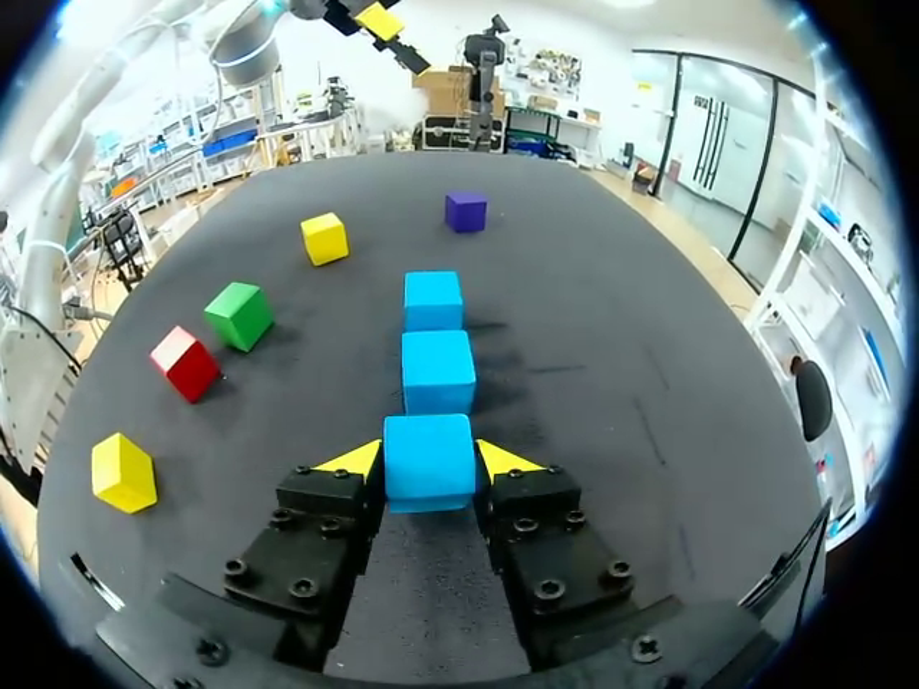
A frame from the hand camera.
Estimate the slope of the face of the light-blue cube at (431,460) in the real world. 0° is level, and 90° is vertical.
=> 2°.
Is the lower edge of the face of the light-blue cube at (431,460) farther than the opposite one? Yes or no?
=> No.
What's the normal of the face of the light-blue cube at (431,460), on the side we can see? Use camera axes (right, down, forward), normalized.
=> x=0.08, y=-0.64, z=-0.77
